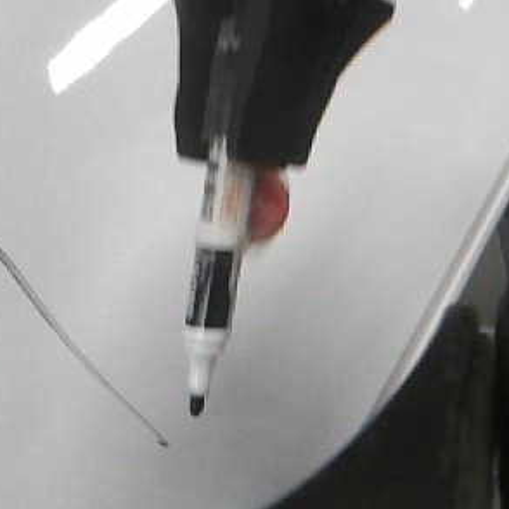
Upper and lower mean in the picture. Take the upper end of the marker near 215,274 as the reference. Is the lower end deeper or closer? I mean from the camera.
deeper
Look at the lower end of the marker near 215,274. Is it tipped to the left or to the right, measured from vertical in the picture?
left
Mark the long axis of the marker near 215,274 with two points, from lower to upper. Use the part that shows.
195,416 and 234,140
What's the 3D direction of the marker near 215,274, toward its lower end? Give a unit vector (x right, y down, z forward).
x=-0.12, y=0.97, z=0.21
